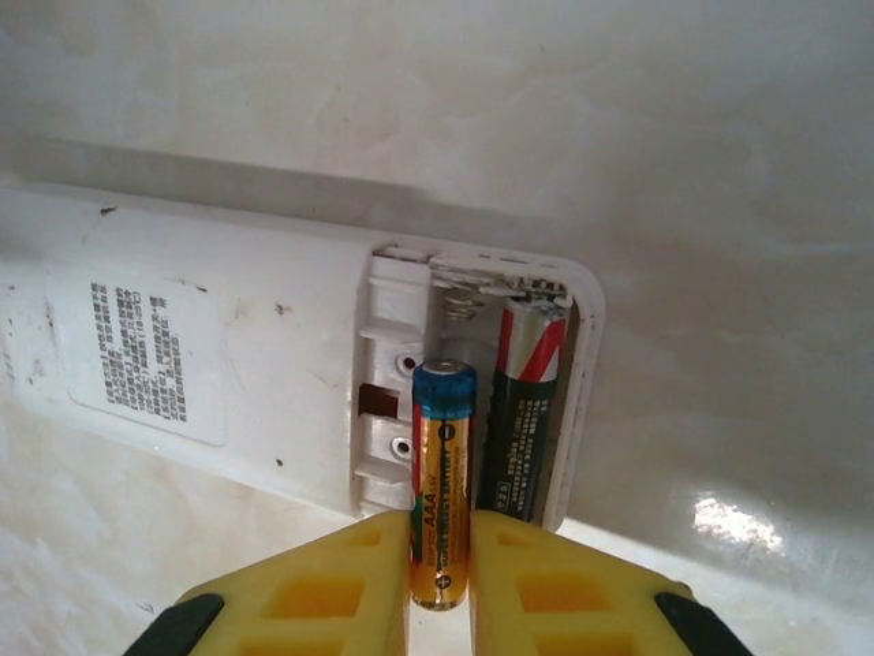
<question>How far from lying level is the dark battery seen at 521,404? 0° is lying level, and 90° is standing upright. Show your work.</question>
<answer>Ends: lower 506,517; upper 535,294
Axis, upper to lower (right, down, forward): x=-0.07, y=0.95, z=0.30
Up: x=-0.36, y=0.27, z=-0.89
Result: 1°</answer>
